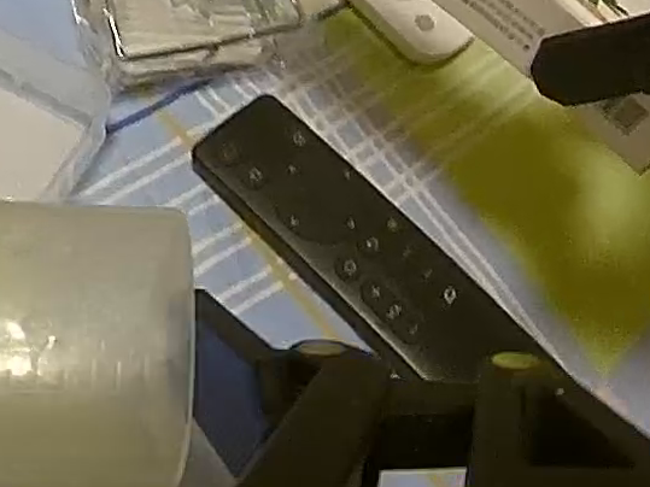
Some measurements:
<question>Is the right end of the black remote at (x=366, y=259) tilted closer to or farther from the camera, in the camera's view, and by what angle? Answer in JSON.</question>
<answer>{"direction": "closer", "degrees": 4}</answer>
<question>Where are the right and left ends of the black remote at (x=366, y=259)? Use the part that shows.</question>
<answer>(x=512, y=397) and (x=214, y=123)</answer>
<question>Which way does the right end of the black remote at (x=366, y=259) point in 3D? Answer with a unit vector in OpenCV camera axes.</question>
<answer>x=0.74, y=0.66, z=-0.12</answer>
